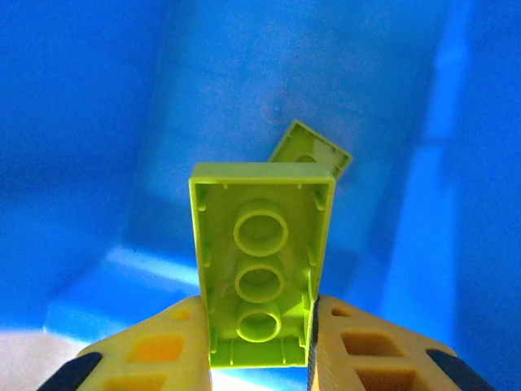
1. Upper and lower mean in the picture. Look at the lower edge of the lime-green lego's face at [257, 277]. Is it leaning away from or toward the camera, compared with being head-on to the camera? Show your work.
Normal (right, down, forward): x=0.05, y=0.35, z=-0.93
Result: Away from the camera
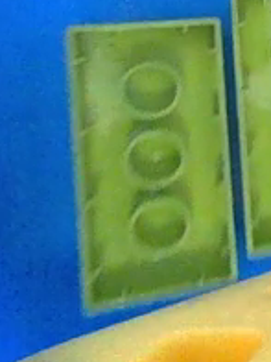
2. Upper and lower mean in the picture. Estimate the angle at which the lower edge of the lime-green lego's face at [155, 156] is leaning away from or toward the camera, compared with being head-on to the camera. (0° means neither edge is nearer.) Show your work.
Normal (right, down, forward): x=-0.11, y=0.13, z=-0.99
Result: 6 degrees away from the camera
